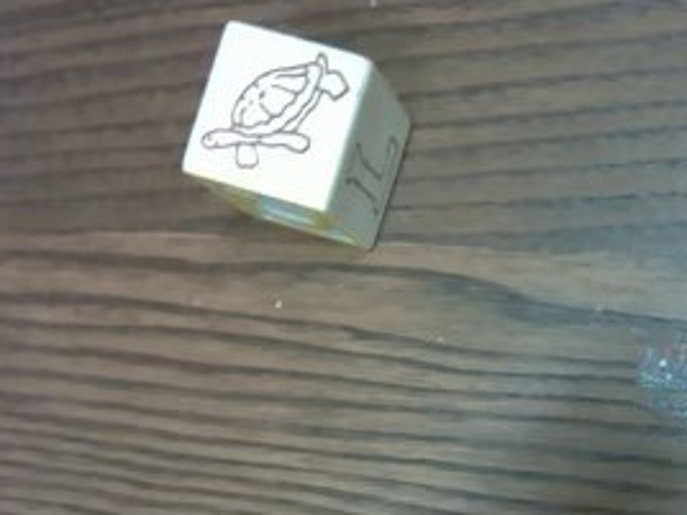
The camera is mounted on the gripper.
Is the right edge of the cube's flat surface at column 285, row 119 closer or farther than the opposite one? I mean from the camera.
Closer.
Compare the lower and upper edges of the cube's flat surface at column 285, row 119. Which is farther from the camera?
Upper.
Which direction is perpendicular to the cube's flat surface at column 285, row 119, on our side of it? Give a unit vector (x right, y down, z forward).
(-0.32, -0.24, -0.92)
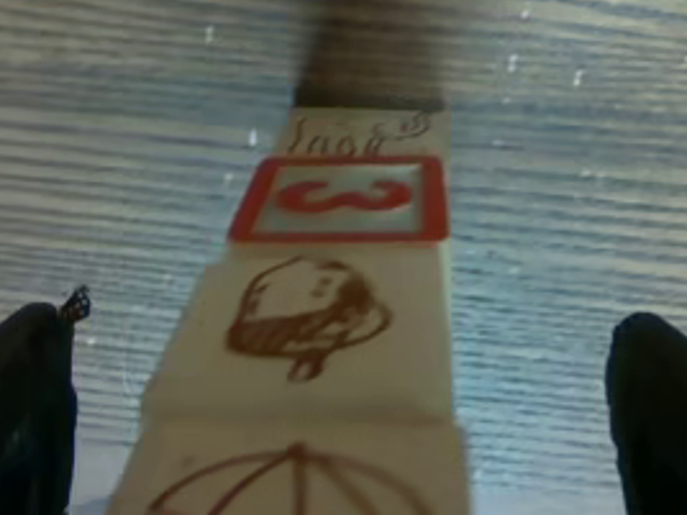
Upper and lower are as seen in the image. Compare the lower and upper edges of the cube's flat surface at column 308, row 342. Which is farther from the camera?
Upper.
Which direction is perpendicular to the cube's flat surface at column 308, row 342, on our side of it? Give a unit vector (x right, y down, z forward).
(-0.06, -0.85, -0.52)
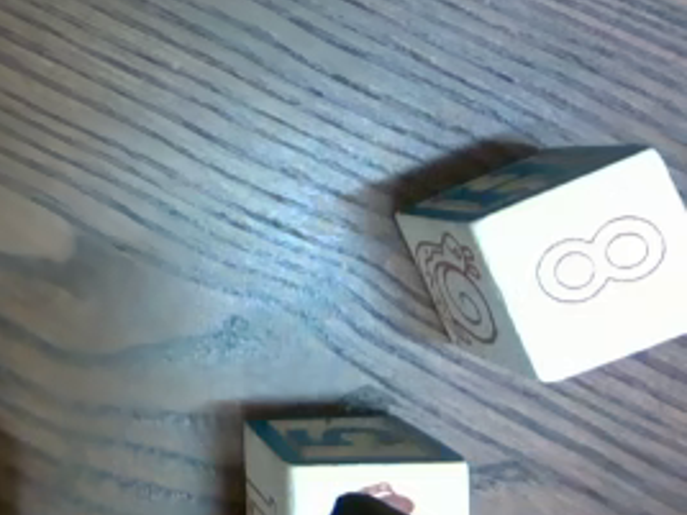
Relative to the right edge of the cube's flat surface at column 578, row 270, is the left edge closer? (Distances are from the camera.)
Yes.
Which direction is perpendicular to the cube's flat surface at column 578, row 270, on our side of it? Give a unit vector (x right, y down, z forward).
(0.29, 0.09, -0.95)
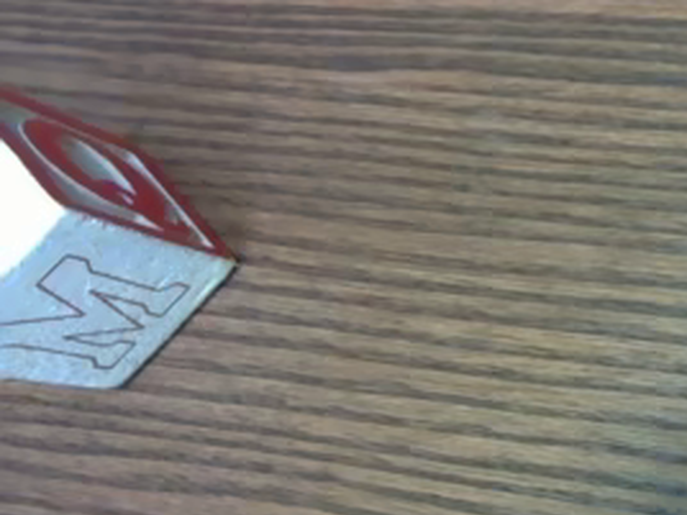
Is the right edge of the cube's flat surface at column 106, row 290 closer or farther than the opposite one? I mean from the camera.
Farther.
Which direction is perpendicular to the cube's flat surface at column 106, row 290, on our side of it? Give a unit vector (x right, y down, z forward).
(0.53, 0.64, -0.56)
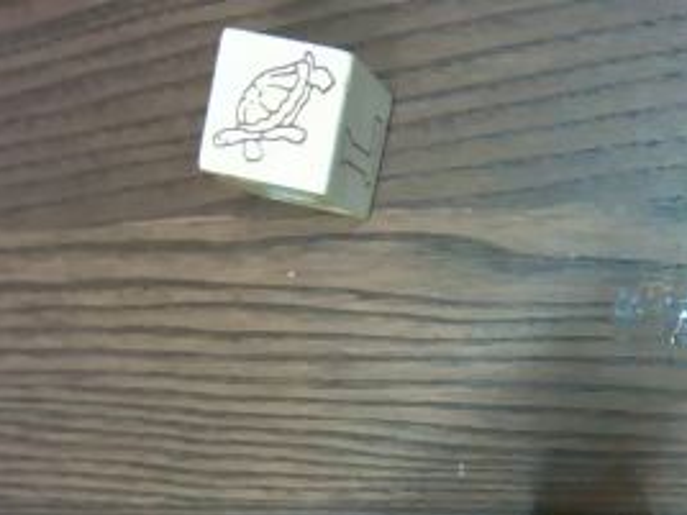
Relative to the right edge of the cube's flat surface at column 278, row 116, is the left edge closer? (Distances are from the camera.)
No.
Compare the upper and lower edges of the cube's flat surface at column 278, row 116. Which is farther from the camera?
Upper.
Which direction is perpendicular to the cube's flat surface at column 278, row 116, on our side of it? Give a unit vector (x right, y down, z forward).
(-0.33, -0.13, -0.94)
